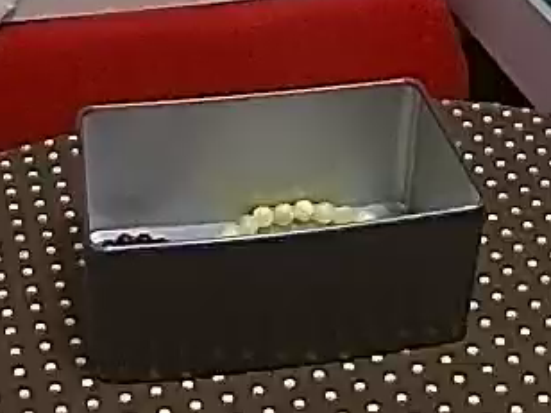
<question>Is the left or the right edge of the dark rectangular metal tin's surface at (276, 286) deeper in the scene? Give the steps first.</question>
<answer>Normal (right, down, forward): (0.19, 0.59, -0.78)
Result: The right edge</answer>
